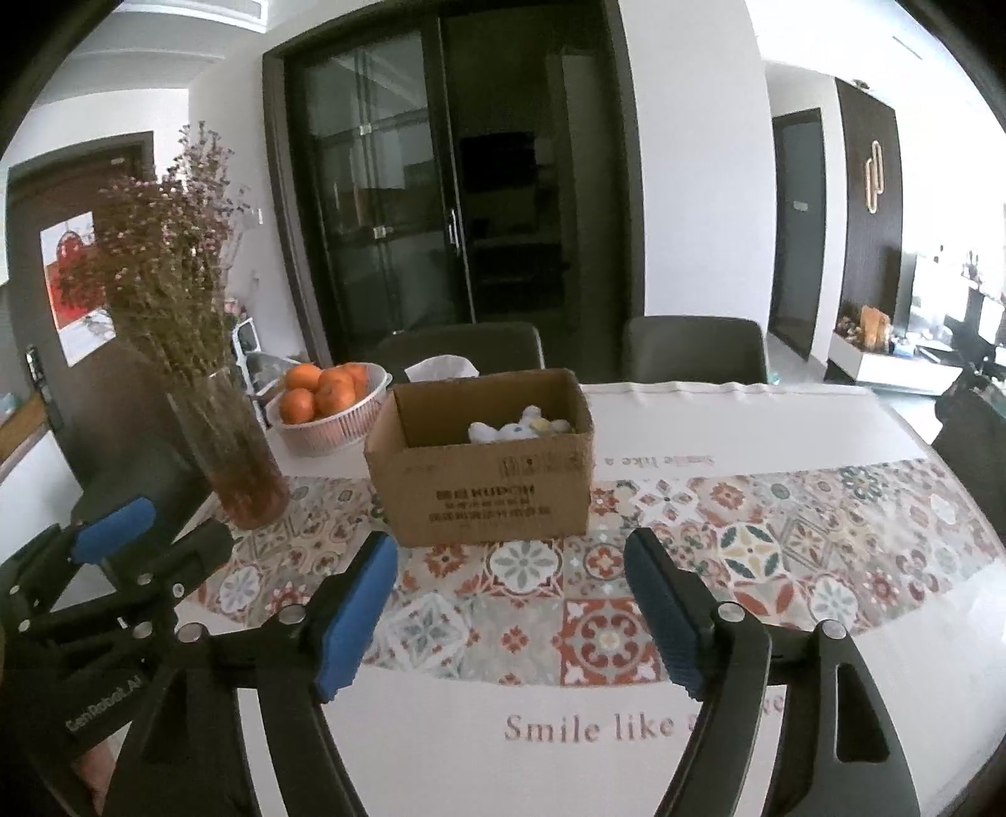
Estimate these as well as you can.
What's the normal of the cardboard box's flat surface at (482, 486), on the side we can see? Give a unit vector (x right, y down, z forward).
x=0.00, y=0.52, z=-0.86
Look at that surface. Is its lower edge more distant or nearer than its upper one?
More distant
